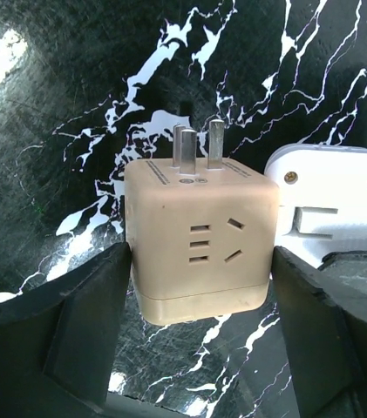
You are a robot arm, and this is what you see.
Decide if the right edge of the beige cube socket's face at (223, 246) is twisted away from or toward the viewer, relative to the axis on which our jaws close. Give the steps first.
Normal (right, down, forward): x=0.22, y=0.30, z=-0.93
Line between the fingertips: x=1.00, y=0.01, z=-0.06
Result: away from the viewer
